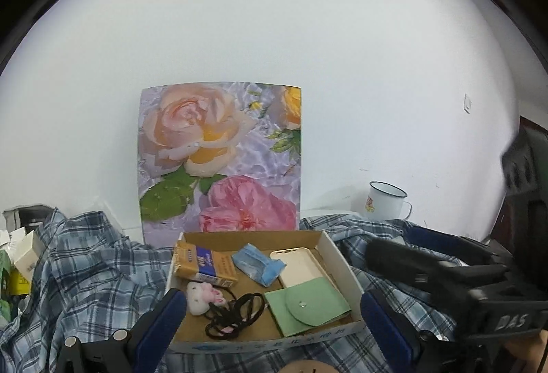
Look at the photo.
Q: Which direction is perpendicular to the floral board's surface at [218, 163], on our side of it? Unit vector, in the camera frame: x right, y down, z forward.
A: x=0.28, y=0.06, z=-0.96
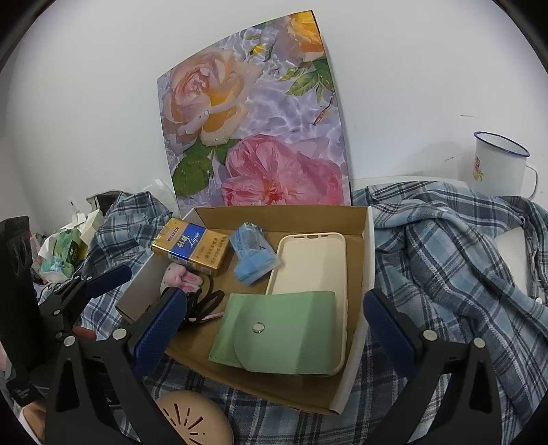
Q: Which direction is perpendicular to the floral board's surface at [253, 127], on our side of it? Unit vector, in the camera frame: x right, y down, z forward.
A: x=-0.36, y=0.34, z=-0.87
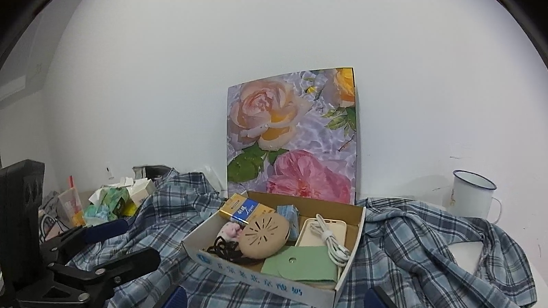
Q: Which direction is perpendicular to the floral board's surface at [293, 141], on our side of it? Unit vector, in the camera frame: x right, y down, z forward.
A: x=-0.45, y=-0.06, z=-0.89
